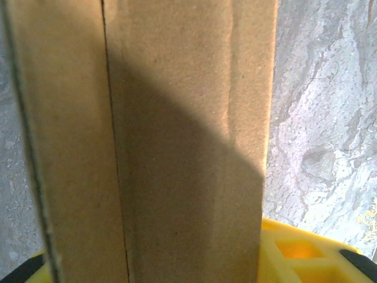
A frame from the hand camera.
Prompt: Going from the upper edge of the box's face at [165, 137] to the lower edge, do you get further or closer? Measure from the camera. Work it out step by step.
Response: Normal (right, down, forward): x=0.14, y=0.24, z=-0.96
Result: Further.

